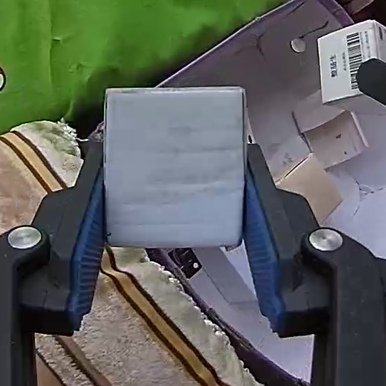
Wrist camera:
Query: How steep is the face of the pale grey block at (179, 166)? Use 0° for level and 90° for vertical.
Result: 27°
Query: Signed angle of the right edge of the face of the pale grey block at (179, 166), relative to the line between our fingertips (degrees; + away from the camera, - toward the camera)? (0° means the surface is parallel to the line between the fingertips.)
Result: 4
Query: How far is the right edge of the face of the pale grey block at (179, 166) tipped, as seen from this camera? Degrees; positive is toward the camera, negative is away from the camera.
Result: -6
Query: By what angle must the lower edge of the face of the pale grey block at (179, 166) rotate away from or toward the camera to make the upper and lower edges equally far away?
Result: turn it 3° away from the camera
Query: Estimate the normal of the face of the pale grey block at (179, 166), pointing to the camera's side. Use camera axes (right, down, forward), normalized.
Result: [0.13, 0.00, -0.99]
